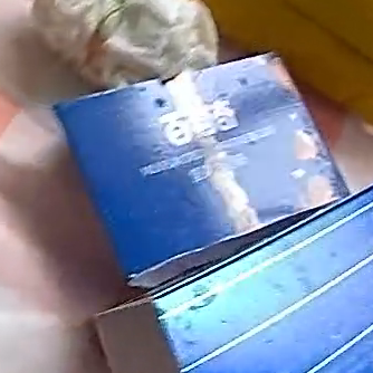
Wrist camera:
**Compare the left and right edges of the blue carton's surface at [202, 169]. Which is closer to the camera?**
the left edge

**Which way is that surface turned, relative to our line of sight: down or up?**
up

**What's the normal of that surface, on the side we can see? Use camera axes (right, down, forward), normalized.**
[0.44, -0.36, -0.82]

